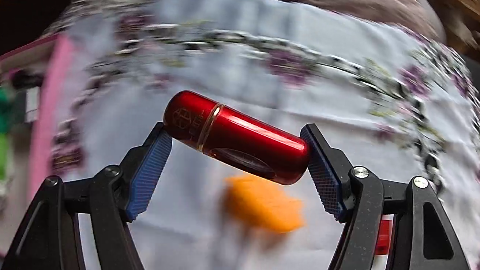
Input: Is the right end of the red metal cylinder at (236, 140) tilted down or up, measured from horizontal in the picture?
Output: down
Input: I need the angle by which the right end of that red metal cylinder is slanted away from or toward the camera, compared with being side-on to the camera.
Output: away by 6 degrees
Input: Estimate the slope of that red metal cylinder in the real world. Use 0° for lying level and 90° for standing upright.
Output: 11 degrees
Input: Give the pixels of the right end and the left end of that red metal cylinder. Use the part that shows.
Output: (307, 169) and (167, 105)
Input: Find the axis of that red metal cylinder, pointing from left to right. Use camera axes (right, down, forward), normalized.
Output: x=0.90, y=0.42, z=0.09
